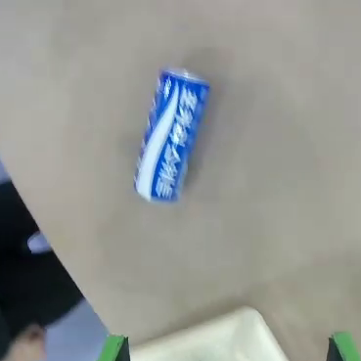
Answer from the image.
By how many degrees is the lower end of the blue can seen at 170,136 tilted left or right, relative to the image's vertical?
16° left.

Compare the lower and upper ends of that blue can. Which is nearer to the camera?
Upper.

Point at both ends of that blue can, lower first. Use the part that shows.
153,201 and 189,71

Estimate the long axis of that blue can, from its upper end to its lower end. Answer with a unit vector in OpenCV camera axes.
(-0.26, 0.92, 0.28)

